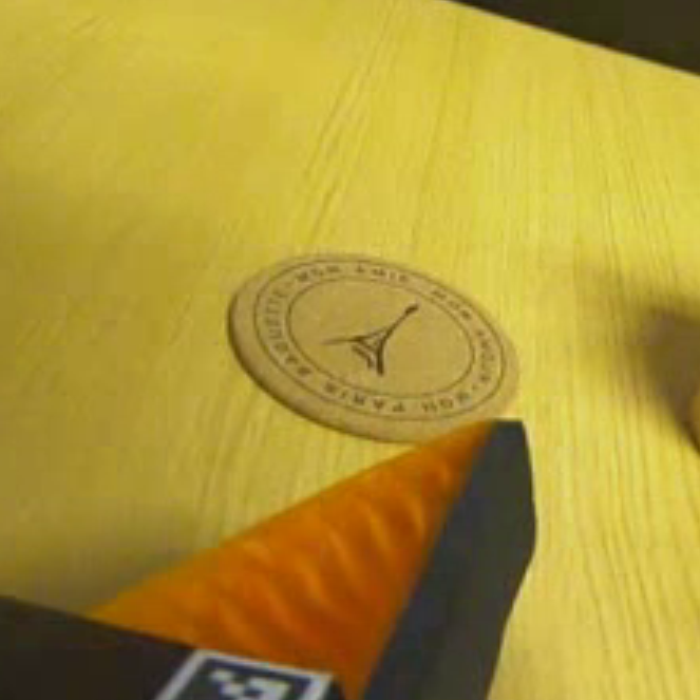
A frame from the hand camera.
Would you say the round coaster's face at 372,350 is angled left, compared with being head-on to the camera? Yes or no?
No.
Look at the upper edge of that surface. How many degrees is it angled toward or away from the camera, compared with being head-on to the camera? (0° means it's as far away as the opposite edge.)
Away from the camera by 44 degrees.
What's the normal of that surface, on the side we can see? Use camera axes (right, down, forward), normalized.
(0.23, -0.67, -0.71)
